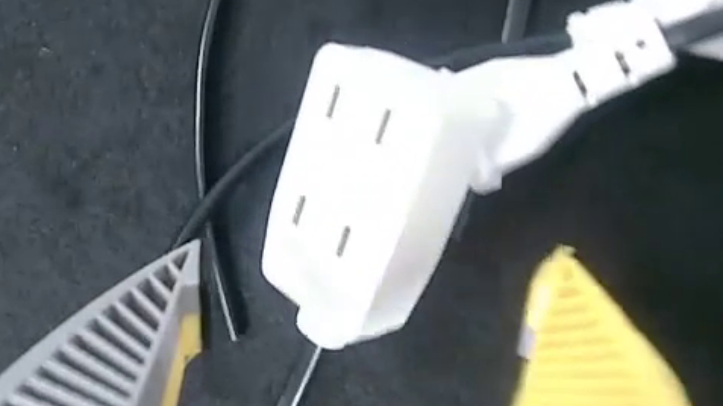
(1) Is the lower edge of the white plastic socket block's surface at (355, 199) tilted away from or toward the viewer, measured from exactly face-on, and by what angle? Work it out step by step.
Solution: Normal (right, down, forward): x=-0.51, y=0.08, z=-0.86
Result: 5° away
